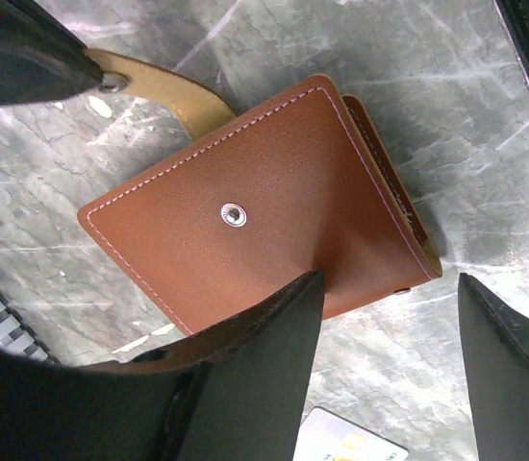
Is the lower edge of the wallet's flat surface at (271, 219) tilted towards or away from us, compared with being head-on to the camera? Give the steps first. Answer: Normal (right, down, forward): [-0.37, 0.44, -0.82]
Result: Away
